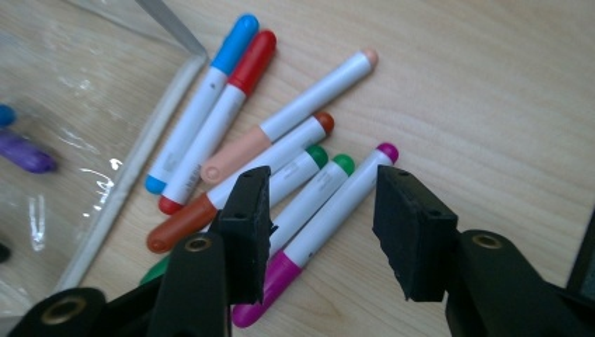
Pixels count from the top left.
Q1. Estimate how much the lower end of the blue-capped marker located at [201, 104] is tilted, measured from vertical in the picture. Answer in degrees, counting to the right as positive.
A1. -30

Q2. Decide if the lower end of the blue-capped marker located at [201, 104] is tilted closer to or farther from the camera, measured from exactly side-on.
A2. Closer to the camera.

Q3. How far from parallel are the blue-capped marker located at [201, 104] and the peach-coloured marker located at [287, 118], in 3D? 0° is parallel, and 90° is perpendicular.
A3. 26 degrees.

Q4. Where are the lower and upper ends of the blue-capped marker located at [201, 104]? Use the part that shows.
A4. [149, 191] and [253, 16]

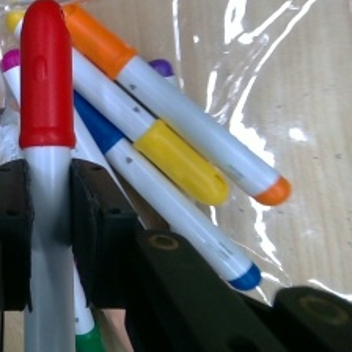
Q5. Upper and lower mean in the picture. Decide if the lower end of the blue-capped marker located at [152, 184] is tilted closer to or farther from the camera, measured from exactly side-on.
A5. Farther from the camera.

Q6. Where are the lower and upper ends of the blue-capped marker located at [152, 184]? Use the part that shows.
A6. [254, 287] and [69, 100]

